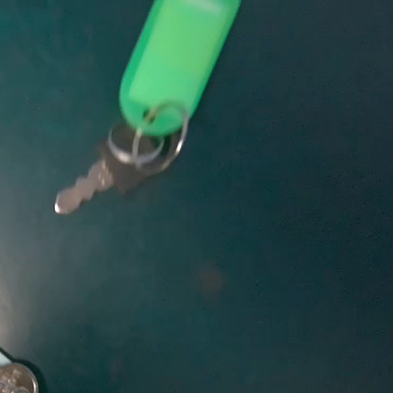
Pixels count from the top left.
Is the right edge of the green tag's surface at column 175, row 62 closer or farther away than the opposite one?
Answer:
Farther away
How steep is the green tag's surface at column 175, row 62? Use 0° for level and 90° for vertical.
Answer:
4°
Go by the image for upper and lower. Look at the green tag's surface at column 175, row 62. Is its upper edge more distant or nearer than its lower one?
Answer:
More distant
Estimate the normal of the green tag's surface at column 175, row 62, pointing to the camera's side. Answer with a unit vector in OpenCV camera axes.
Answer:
x=0.42, y=-0.13, z=-0.90
